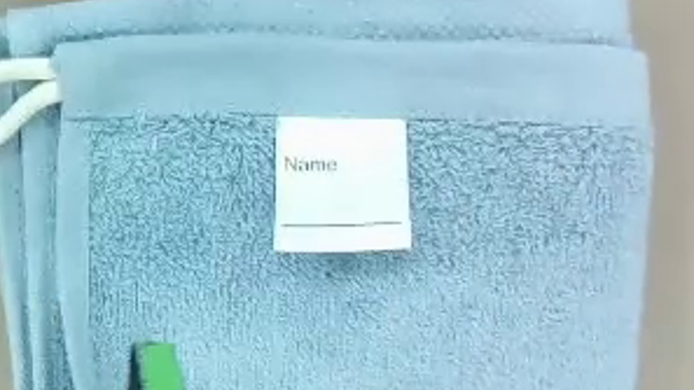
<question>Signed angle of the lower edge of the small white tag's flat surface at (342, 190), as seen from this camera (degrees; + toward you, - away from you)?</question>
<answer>6</answer>
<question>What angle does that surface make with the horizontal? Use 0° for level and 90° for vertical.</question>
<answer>13°</answer>
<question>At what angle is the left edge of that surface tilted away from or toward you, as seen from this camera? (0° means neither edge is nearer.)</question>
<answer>11° toward me</answer>
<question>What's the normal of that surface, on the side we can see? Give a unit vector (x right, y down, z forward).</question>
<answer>x=0.19, y=-0.10, z=-0.98</answer>
